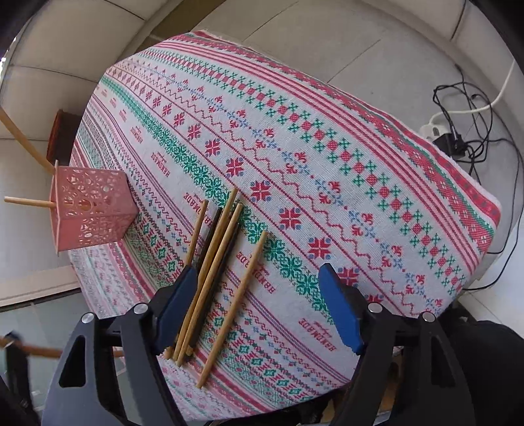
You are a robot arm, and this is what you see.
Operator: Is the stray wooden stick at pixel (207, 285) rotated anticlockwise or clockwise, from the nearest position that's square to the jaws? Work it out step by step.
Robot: Ends: upper (241, 203); lower (177, 365)
Axis, lower to upper (right, down, forward): x=0.41, y=-0.89, z=-0.18
Fingers: x=-0.02, y=-0.24, z=0.97
Result: Clockwise.
